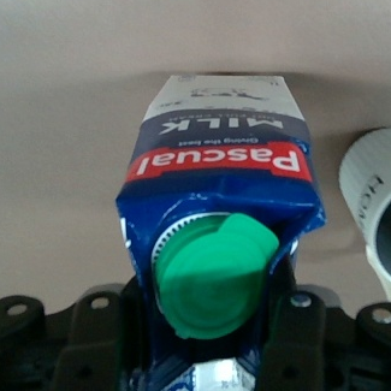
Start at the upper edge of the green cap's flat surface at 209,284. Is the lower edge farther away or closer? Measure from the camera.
Farther away.
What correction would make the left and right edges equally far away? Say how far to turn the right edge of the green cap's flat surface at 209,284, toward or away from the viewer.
Turn it toward the viewer by 3°.
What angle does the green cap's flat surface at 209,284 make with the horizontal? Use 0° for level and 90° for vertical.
10°.
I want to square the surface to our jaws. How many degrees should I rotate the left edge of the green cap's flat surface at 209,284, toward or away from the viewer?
Turn it away from the viewer by 7°.
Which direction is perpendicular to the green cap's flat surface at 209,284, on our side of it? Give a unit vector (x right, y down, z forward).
(0.01, 0.26, -0.96)
